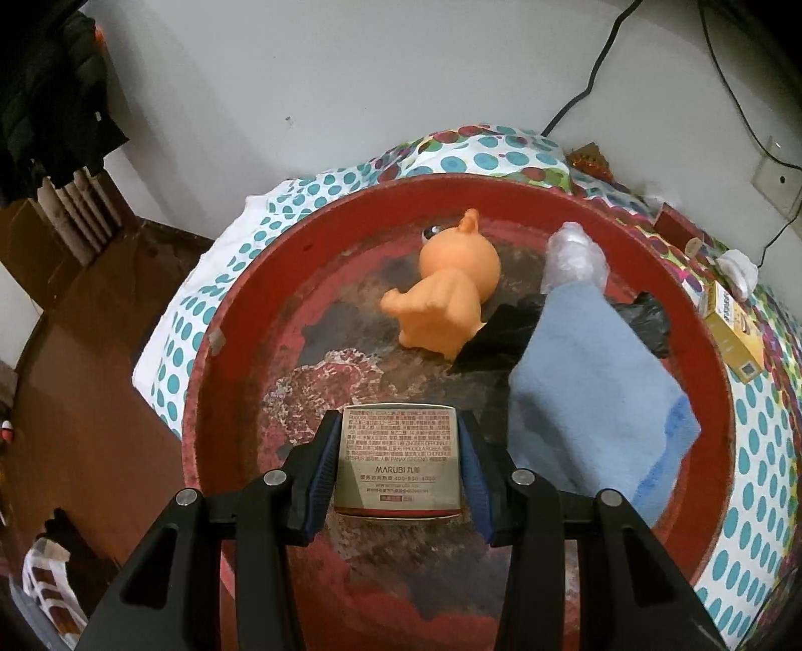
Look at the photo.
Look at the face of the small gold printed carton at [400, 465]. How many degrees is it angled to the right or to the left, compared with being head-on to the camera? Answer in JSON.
{"direction": "left", "degrees": 1}
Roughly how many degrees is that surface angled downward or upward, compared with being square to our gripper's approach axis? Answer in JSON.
{"direction": "up", "degrees": 44}
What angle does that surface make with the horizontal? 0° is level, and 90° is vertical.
3°.
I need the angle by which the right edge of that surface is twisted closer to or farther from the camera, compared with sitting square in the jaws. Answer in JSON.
{"direction": "closer", "degrees": 2}
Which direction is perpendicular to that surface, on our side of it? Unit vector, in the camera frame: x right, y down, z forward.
x=-0.01, y=-0.52, z=-0.86
